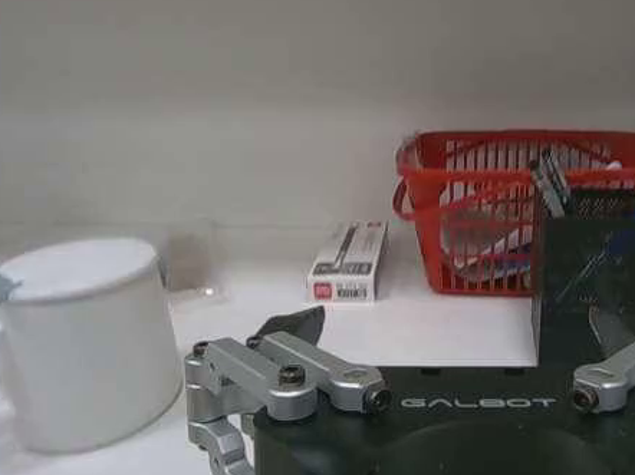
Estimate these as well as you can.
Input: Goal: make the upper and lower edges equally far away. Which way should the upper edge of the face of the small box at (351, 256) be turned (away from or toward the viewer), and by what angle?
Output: Turn it toward the viewer by 68 degrees.
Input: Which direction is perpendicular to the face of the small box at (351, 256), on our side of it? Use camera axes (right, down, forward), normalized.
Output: (-0.08, -0.93, -0.35)
